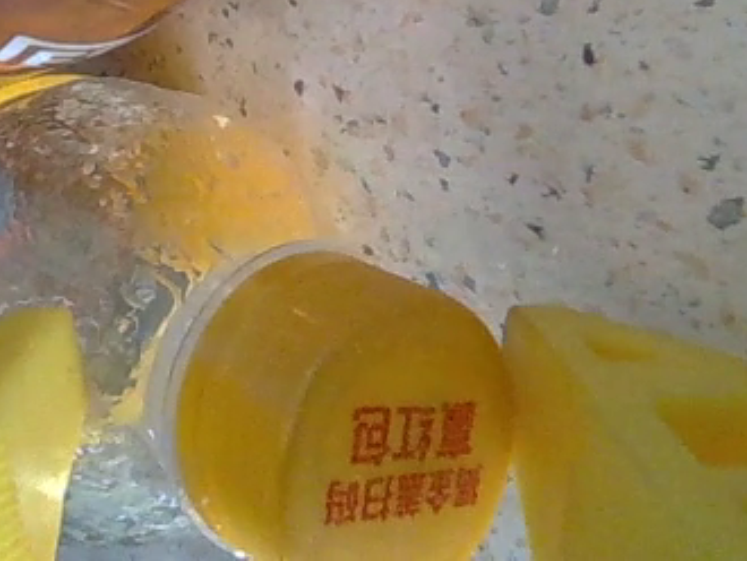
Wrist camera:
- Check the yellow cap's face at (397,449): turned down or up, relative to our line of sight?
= down
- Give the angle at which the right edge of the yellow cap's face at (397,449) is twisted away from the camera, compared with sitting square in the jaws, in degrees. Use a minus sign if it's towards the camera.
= 29
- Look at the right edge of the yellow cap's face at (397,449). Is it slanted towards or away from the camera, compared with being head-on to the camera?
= away from the camera
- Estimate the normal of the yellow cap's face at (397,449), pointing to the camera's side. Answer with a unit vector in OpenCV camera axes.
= x=0.57, y=0.28, z=-0.78
